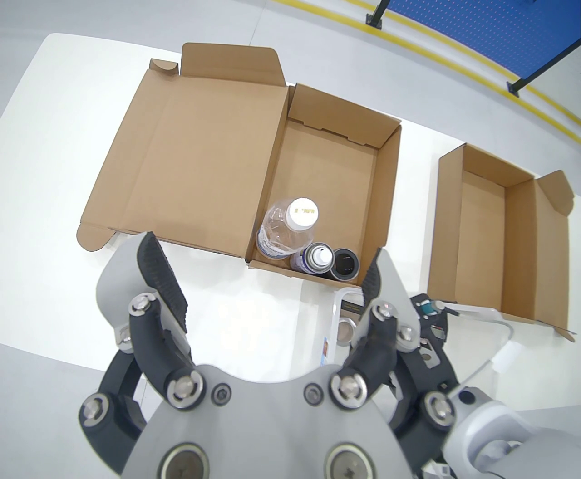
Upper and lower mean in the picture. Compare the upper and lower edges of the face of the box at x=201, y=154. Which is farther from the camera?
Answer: upper
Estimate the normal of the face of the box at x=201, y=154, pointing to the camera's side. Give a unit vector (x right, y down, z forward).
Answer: [0.03, -0.21, -0.98]
